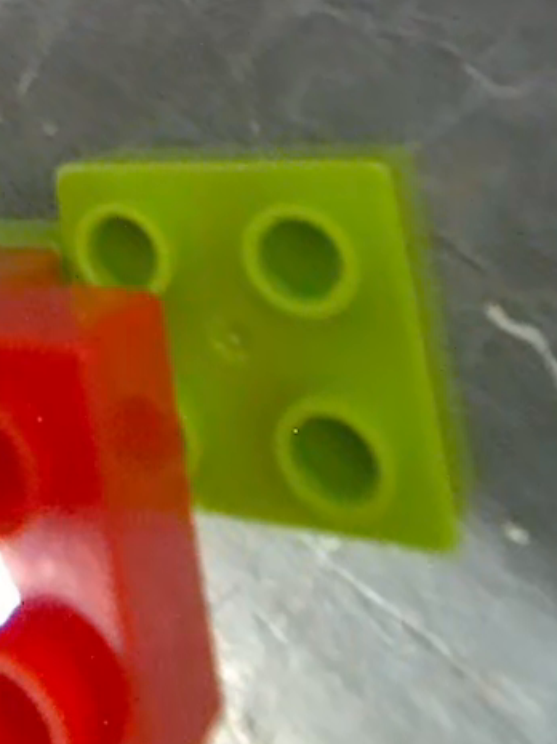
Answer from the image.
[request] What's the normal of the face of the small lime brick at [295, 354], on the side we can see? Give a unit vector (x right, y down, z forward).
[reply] [-0.15, 0.15, -0.98]
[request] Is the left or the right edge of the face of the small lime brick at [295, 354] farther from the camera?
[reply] The left edge
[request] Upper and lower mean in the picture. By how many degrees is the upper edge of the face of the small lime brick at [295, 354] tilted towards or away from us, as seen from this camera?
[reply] 8 degrees towards us
